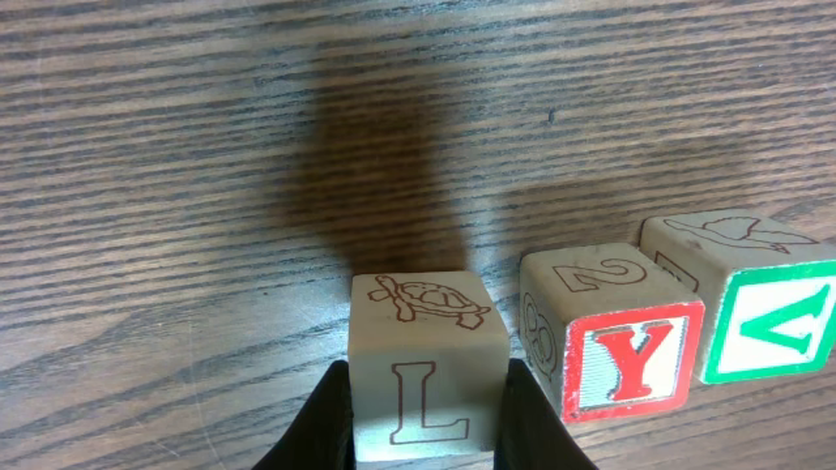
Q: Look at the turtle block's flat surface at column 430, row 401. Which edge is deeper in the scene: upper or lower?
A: the lower edge
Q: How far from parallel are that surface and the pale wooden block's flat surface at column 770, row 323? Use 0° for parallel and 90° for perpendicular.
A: 3 deg
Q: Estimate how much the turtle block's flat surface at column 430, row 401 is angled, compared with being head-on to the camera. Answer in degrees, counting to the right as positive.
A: 6
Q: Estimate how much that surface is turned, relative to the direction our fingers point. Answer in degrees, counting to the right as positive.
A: 3
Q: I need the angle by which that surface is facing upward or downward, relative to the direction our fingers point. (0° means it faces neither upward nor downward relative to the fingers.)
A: 6 deg upward
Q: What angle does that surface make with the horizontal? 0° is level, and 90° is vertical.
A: 4 deg
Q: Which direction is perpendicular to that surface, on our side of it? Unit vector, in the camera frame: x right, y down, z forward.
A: (0.05, 0.34, -0.94)
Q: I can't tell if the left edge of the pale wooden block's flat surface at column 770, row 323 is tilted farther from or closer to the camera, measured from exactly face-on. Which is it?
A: closer to the camera
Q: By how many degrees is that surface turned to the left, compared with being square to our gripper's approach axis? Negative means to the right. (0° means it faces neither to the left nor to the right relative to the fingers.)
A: -5
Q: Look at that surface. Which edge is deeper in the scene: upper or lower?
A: the lower edge
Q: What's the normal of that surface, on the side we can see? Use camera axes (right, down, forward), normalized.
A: (0.07, 0.38, -0.92)
